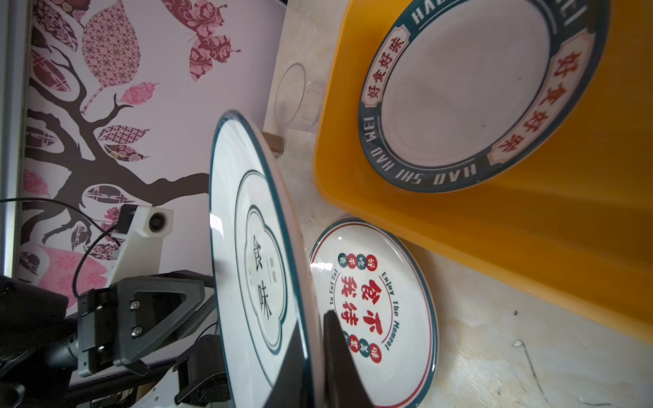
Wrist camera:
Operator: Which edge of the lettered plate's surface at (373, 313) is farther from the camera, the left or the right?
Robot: The left edge.
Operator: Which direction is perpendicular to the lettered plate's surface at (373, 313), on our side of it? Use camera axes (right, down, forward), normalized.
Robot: x=-0.76, y=-0.09, z=-0.65
